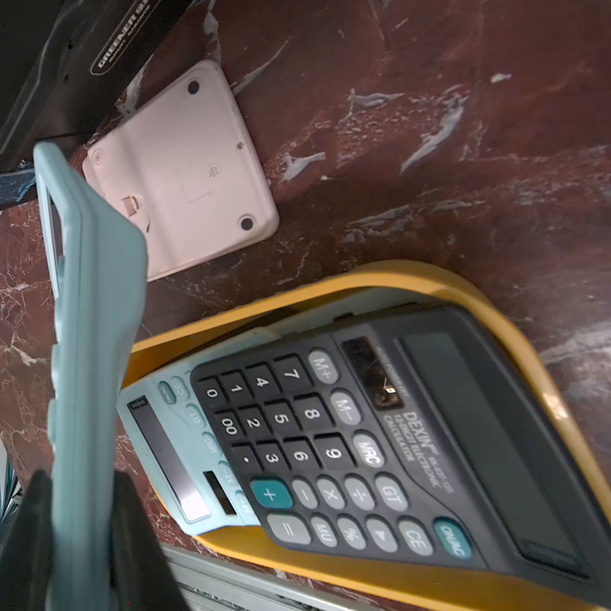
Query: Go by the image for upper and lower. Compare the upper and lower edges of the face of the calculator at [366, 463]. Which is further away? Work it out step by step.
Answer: Normal (right, down, forward): [-0.20, 0.32, -0.93]
Result: The lower edge
